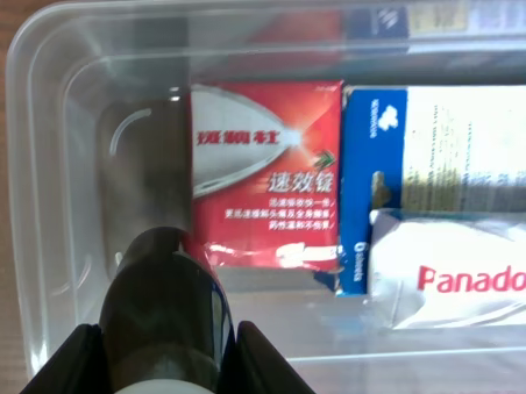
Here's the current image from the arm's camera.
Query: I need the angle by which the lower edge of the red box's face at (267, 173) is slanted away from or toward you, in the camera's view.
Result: Away by 1 deg.
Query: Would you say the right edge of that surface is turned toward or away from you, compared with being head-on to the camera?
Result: Away.
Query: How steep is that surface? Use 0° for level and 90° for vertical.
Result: 1 deg.
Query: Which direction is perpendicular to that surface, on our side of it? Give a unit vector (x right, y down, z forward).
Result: x=0.28, y=0.08, z=-0.96
